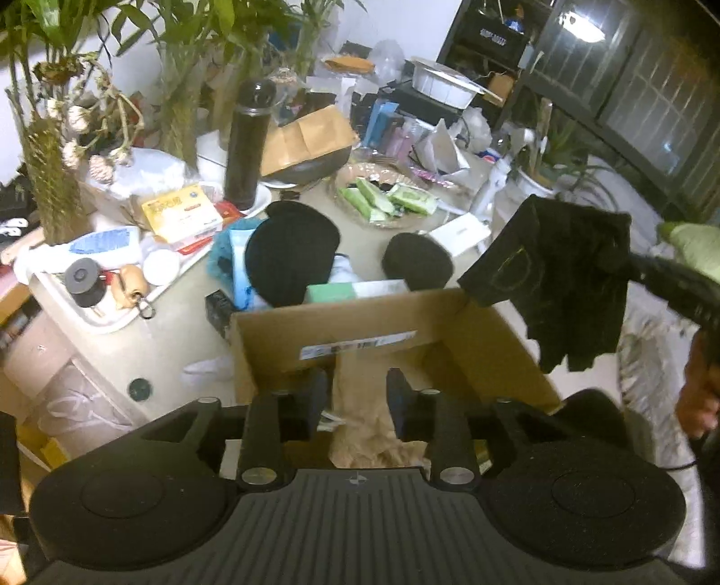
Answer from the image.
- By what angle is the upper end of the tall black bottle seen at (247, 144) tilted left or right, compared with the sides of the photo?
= Right by 8 degrees.
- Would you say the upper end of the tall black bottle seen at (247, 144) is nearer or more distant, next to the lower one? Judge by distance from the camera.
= Nearer.
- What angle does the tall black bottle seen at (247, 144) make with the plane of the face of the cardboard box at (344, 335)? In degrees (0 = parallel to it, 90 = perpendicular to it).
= 9 degrees.
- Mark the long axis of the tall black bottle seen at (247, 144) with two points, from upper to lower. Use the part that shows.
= (258, 78) and (240, 210)
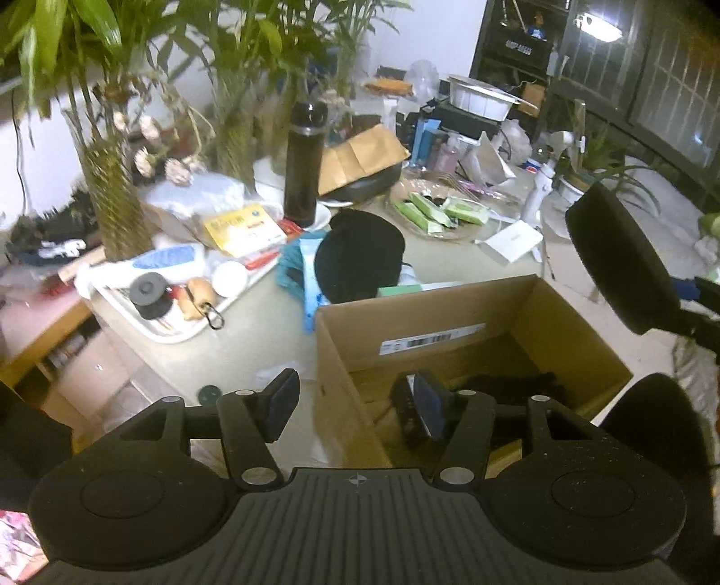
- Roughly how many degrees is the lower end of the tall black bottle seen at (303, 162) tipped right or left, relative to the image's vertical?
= Left by 6 degrees.
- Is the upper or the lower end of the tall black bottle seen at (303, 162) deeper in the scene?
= The lower end.
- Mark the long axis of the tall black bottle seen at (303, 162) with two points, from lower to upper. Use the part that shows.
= (298, 227) and (310, 98)
